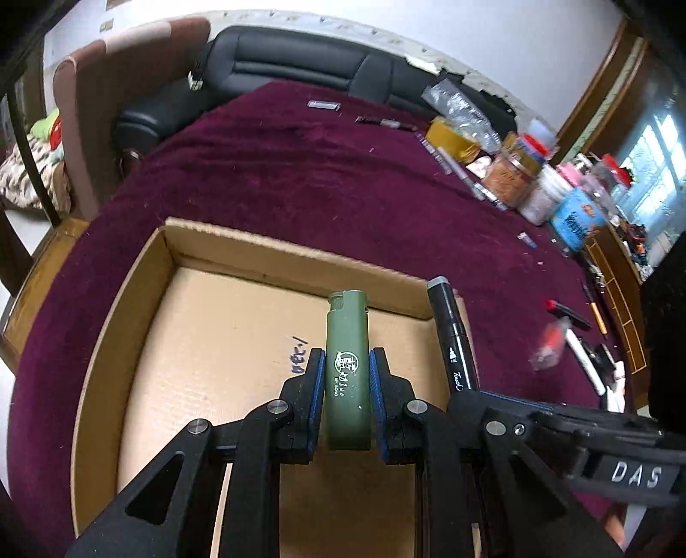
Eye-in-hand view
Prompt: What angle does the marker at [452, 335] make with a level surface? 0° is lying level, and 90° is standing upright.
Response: 3°

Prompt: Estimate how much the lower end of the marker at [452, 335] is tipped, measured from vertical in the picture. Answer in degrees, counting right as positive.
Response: 14

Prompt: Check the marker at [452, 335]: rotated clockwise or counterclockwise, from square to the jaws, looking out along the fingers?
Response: counterclockwise

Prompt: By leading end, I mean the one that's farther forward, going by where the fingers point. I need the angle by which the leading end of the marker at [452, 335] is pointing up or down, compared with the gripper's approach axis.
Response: 47° up

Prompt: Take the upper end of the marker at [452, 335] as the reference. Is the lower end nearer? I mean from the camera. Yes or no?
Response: yes

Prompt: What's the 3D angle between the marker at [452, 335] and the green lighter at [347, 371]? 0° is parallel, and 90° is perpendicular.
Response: 7°

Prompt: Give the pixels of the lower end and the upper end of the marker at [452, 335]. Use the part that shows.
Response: [466, 393] and [436, 277]

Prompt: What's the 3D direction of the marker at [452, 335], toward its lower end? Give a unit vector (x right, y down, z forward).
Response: (0.12, 0.86, -0.49)

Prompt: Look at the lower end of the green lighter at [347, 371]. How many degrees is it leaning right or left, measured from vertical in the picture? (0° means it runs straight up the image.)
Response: 1° right

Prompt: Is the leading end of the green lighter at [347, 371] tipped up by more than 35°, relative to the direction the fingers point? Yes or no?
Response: yes

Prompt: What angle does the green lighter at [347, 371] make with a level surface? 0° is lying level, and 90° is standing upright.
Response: 1°

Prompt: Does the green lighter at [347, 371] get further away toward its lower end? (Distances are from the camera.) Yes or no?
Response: no

